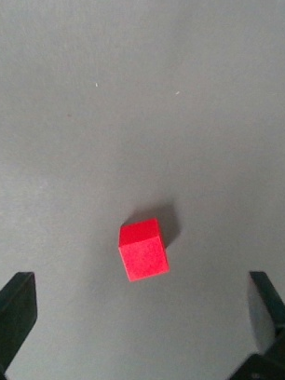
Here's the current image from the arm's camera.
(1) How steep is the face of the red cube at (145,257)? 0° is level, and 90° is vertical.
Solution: 3 degrees
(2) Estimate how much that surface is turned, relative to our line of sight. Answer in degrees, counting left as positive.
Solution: -1
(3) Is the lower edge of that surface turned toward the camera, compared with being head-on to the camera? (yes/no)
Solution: no
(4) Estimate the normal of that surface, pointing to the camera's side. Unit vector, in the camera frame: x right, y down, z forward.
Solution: [0.00, 0.30, -0.96]
